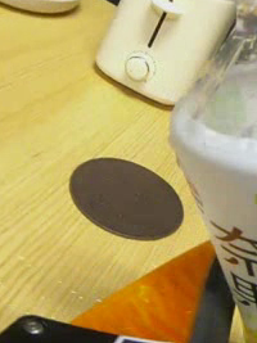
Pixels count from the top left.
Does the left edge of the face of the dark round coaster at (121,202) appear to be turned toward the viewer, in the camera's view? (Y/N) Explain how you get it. Normal (right, down, forward): (0.26, -0.69, -0.68)
Result: Y
